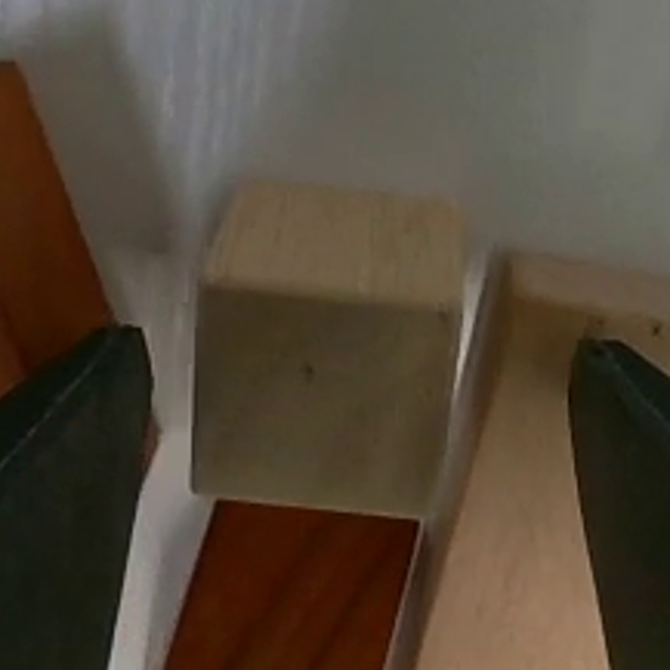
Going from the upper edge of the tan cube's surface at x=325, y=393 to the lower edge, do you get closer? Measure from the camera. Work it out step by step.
Normal (right, down, forward): (-0.06, 0.47, -0.88)
Result: No.
